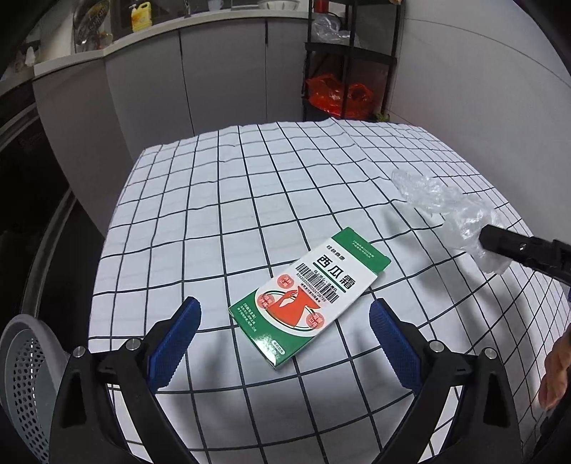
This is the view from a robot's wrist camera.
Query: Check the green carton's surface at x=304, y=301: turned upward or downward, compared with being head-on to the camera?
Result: Up
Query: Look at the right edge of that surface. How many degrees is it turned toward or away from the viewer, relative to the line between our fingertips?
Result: 0°
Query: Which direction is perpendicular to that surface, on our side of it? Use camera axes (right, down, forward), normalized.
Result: [0.01, -0.66, -0.75]
